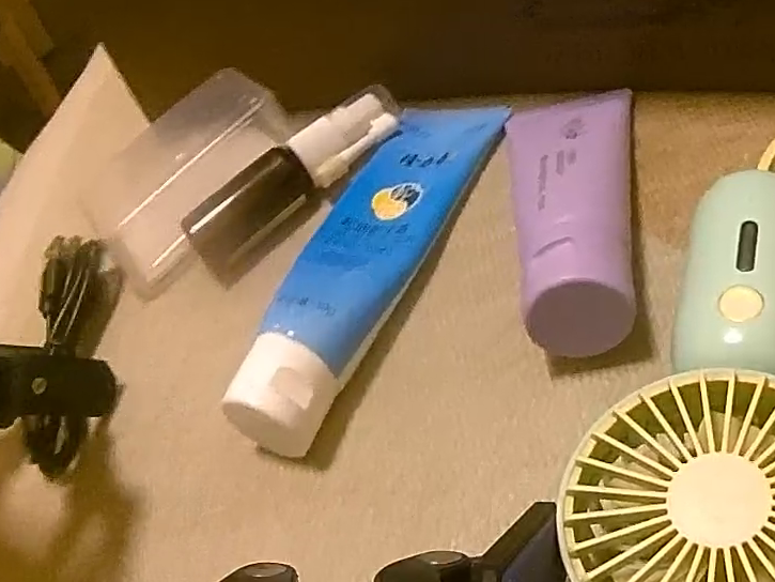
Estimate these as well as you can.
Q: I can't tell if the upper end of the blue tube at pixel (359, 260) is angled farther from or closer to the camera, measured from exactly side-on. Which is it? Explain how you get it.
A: Ends: upper (476, 85); lower (255, 442)
Axis, lower to upper (right, down, forward): x=0.39, y=-0.68, z=0.62
Result: Farther from the camera
